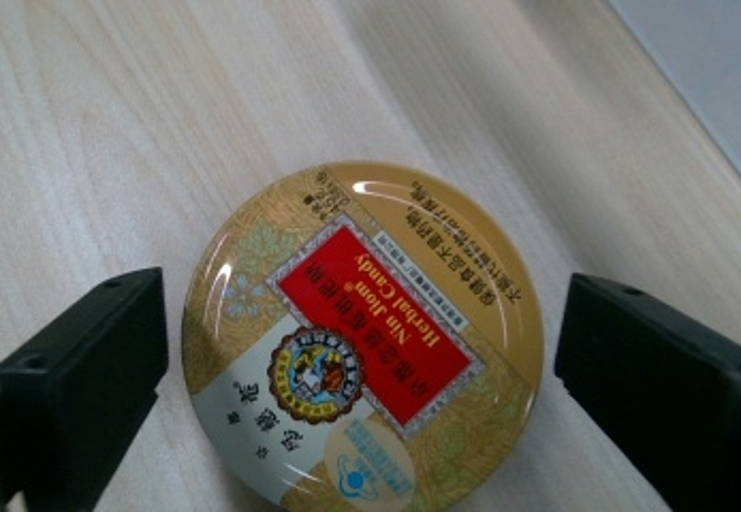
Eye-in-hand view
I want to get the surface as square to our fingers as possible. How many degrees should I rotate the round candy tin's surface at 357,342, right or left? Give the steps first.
Normal (right, down, forward): [0.10, -0.15, -0.98]
Fingers: [-0.12, -0.31, 0.94]
Result: Turn it right by 2°
